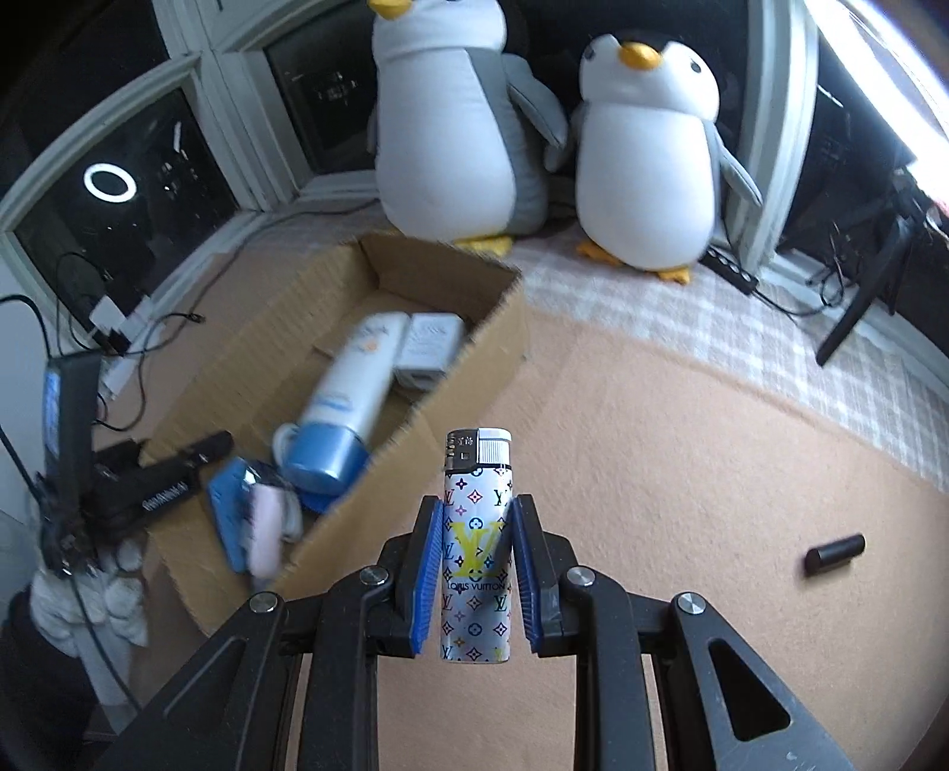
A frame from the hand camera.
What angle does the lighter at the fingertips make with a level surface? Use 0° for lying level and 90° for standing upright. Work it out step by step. Ends: upper (481, 427); lower (470, 663)
Axis, lower to upper (right, down, forward): (0.05, -0.93, 0.35)
Up: (-0.15, -0.57, -0.80)
Result: 14 degrees.
